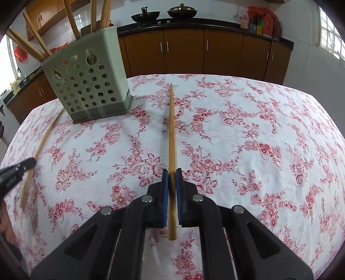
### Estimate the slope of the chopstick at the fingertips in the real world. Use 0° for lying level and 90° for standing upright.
1°.

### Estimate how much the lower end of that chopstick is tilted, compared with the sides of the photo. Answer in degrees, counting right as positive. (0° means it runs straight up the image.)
1

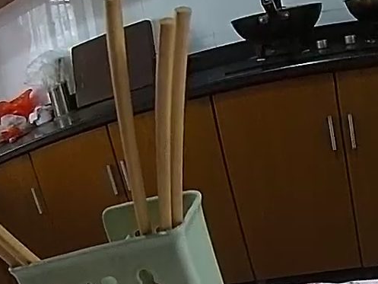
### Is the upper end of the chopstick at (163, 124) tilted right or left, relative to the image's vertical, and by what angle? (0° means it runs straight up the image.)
1° right.

